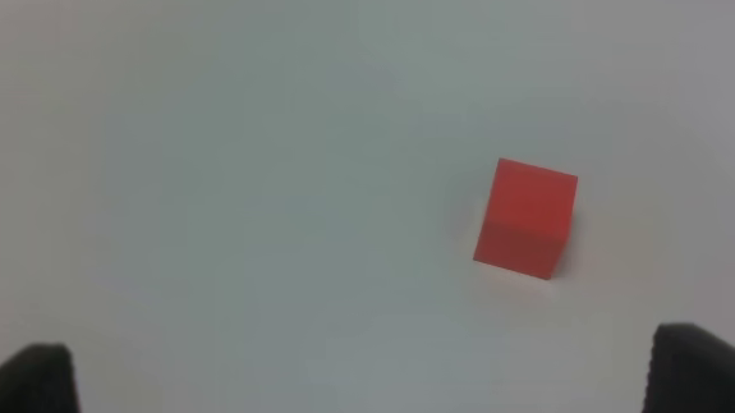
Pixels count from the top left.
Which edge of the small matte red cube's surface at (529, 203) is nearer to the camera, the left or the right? Left
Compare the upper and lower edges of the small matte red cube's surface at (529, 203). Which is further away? Upper
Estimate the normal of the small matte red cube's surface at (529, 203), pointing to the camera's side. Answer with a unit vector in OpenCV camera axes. [0.08, -0.57, -0.82]
